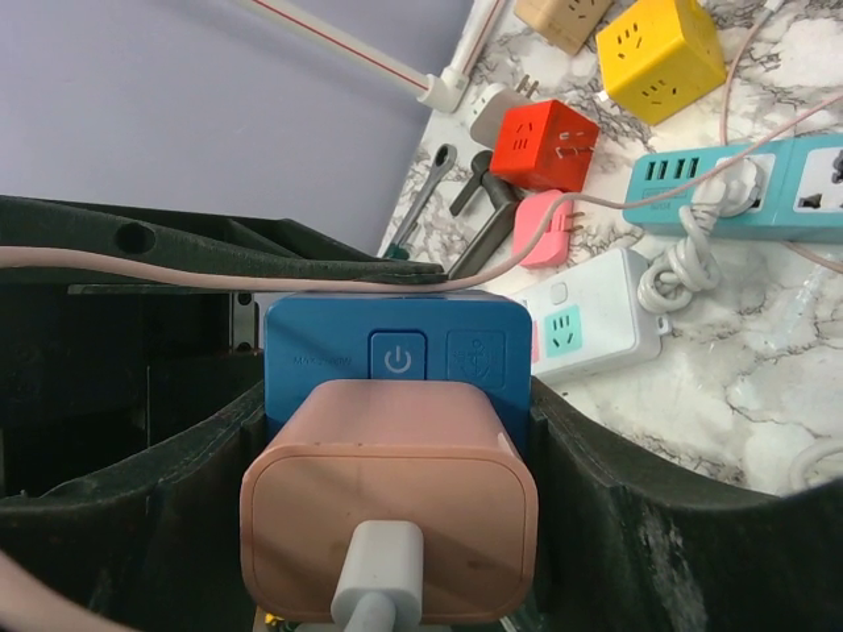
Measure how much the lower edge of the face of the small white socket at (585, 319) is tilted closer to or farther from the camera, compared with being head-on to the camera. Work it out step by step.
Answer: Normal (right, down, forward): (-0.82, -0.19, -0.54)
Result: 14 degrees closer to the camera
